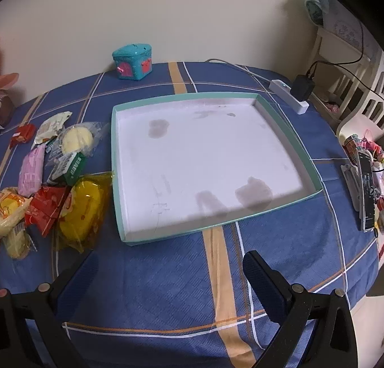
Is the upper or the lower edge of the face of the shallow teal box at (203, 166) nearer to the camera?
The lower edge
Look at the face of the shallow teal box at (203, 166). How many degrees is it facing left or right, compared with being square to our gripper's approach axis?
Left by 2°
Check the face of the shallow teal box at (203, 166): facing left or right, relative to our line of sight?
Right
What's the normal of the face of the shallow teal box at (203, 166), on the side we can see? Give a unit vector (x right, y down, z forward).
[0.09, -0.48, -0.87]
